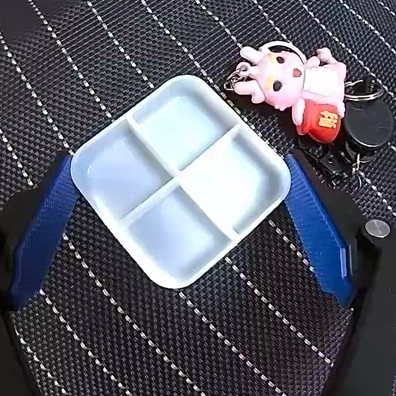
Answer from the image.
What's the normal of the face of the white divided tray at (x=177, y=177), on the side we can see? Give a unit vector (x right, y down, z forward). (0.12, -0.11, -0.99)
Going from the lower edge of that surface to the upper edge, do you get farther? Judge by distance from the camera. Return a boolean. True
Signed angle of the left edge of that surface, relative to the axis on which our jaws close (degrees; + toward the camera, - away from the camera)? 3
